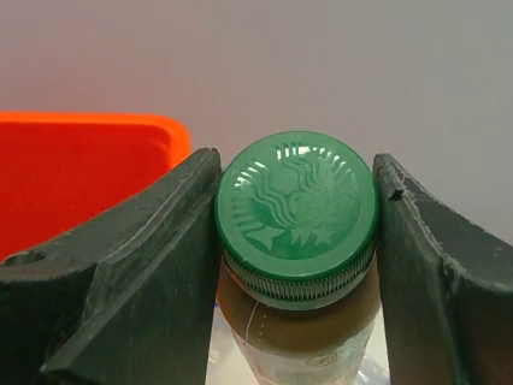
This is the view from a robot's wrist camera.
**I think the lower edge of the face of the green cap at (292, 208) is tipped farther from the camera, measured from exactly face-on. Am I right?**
Nope.

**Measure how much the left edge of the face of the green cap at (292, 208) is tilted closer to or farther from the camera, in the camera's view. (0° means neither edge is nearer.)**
5 degrees farther from the camera.

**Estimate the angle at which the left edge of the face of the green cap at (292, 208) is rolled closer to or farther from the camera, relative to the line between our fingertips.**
3 degrees farther from the camera.

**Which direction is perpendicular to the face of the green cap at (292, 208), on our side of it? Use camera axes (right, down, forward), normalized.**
(-0.14, -0.49, -0.86)

